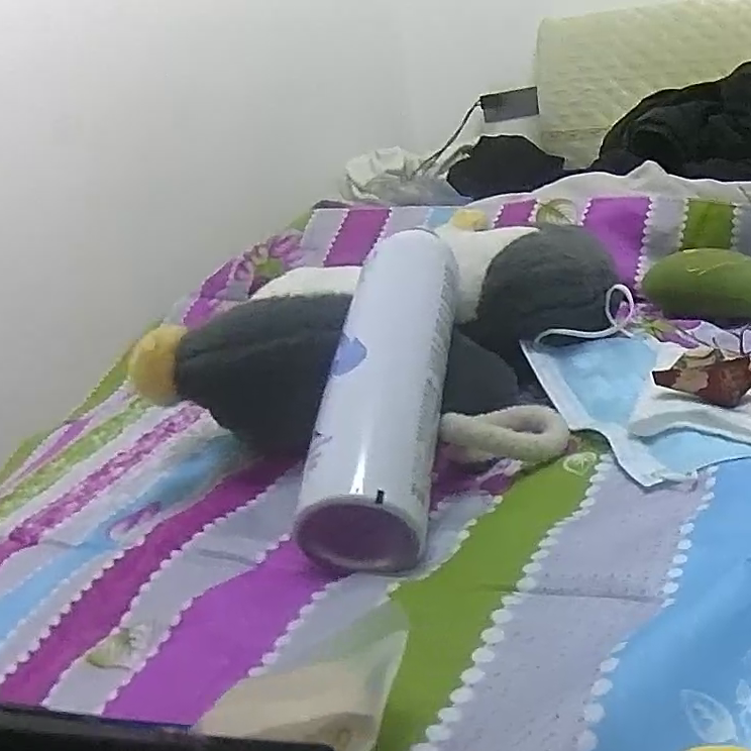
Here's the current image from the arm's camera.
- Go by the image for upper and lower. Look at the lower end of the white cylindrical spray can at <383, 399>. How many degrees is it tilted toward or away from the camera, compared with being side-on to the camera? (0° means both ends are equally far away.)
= toward by 47°
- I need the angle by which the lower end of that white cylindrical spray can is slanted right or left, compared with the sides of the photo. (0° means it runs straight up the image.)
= left by 10°
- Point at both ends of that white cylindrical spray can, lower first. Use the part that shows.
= <358, 572> and <420, 229>
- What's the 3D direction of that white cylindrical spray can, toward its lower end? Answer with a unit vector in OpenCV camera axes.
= (-0.12, 0.68, -0.72)
